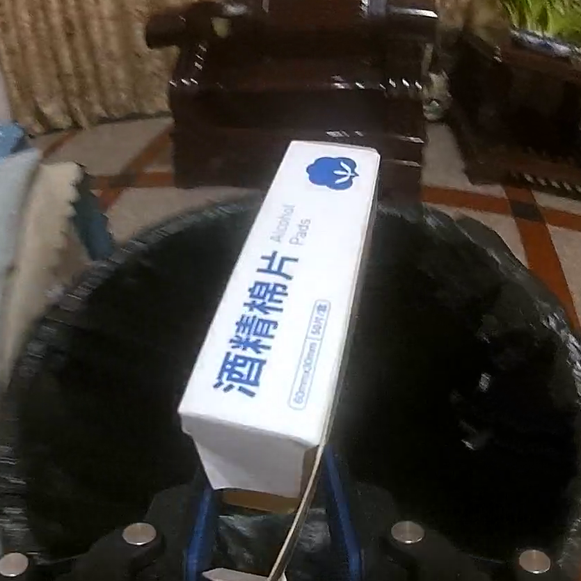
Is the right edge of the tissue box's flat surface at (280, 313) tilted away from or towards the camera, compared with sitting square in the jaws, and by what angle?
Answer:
3° towards the camera
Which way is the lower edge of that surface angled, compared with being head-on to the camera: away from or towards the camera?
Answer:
Towards the camera
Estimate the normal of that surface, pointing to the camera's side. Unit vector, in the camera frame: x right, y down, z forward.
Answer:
(-0.02, -0.61, -0.79)
